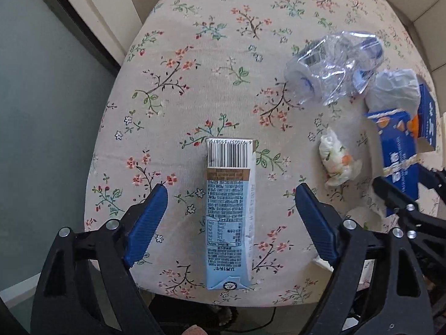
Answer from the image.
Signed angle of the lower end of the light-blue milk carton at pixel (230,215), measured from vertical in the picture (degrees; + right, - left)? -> -3
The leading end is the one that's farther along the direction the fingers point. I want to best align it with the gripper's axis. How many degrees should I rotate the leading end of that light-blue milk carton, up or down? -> Turn it down by 67°.
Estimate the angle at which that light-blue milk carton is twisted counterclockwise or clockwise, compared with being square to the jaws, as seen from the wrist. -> Clockwise by 2°.
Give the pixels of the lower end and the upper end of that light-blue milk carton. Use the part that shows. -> (227,291) and (234,138)
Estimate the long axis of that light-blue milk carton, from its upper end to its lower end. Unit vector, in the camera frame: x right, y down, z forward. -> [-0.05, 1.00, 0.02]
